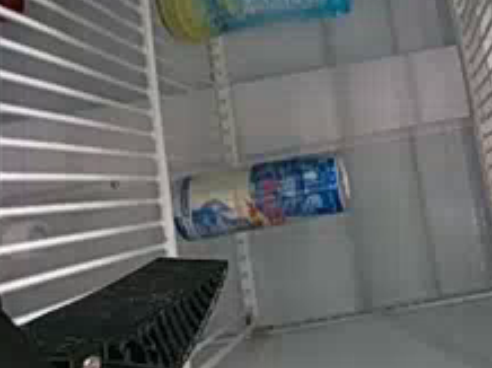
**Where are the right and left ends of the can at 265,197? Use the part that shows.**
347,178 and 175,217

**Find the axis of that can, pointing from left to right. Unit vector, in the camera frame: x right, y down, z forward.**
[0.93, -0.20, -0.32]

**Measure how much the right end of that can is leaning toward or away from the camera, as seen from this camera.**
17° toward

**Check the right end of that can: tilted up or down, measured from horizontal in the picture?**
Up

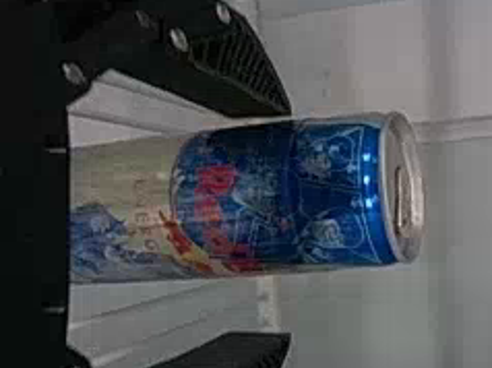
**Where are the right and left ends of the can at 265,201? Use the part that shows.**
422,183 and 61,225

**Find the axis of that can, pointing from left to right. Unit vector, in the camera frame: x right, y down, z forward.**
[0.84, -0.13, -0.53]

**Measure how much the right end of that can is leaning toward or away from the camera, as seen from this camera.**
34° toward

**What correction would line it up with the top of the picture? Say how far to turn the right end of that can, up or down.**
Turn it 7° down

